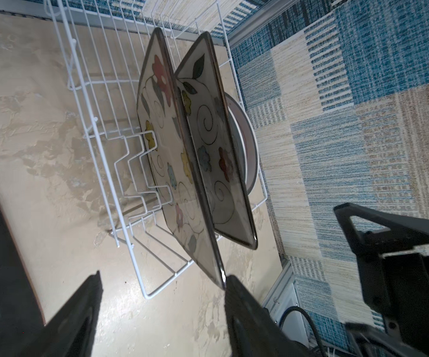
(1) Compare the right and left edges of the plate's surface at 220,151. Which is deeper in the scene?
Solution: left
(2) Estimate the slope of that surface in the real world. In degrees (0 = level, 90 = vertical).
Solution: 64 deg
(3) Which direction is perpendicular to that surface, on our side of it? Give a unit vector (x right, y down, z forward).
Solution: x=-0.87, y=0.25, z=-0.42
